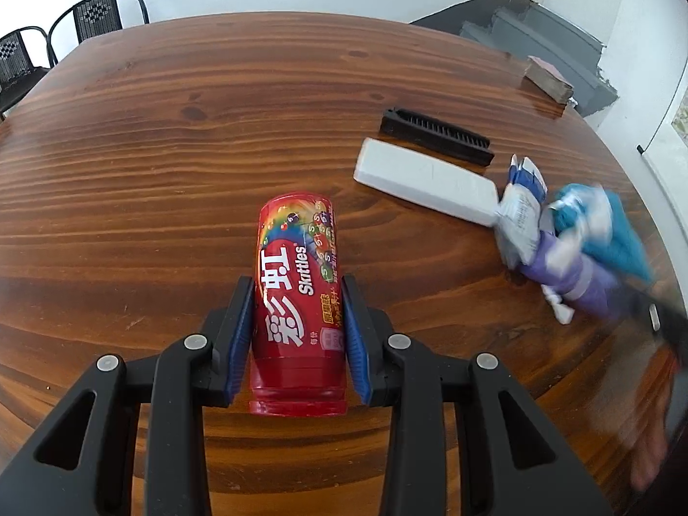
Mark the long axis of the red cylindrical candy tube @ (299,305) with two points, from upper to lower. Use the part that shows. (295,192) and (302,417)
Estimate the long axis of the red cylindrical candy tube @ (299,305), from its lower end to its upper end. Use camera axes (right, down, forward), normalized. x=-0.10, y=-0.91, z=0.41
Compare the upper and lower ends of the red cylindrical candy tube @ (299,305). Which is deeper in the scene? upper
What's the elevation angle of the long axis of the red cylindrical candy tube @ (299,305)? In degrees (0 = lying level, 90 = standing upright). 4°
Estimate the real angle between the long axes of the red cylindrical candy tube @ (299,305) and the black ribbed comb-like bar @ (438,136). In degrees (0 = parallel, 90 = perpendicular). 68°
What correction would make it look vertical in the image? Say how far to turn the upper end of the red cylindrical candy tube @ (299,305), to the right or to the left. turn it right by 2°
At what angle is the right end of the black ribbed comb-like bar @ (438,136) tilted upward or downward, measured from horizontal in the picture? down by 20°
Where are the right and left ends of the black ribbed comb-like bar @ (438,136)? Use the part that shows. (493,158) and (382,117)
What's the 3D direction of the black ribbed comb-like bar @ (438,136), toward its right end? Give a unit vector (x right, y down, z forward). x=0.95, y=0.32, z=0.03
